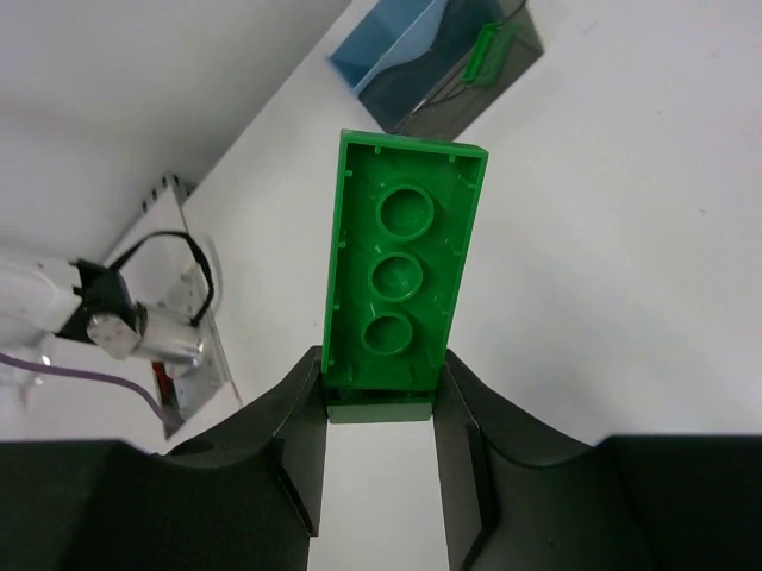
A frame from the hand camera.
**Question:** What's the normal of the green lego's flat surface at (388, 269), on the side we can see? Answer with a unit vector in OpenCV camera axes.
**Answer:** x=0.04, y=0.34, z=-0.94

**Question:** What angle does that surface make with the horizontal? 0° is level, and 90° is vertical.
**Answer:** 53 degrees.

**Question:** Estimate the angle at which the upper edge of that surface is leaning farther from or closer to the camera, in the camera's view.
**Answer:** Closer to the camera by 18 degrees.

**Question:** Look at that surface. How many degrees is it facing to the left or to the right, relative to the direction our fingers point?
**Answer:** To the right by 3 degrees.

